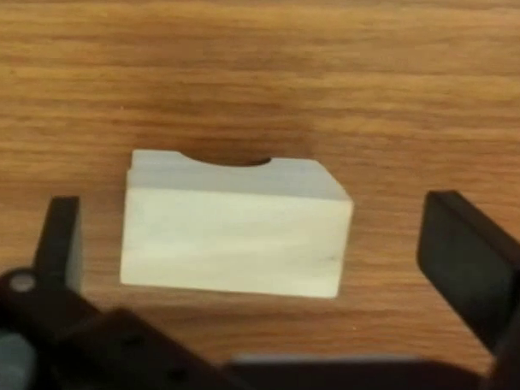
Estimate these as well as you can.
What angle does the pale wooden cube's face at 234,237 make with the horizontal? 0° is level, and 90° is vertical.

4°

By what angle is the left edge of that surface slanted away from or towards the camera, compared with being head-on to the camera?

5° towards the camera

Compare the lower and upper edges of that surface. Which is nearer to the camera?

the upper edge

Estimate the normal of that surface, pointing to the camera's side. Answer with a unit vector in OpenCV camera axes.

[0.12, 0.29, -0.95]

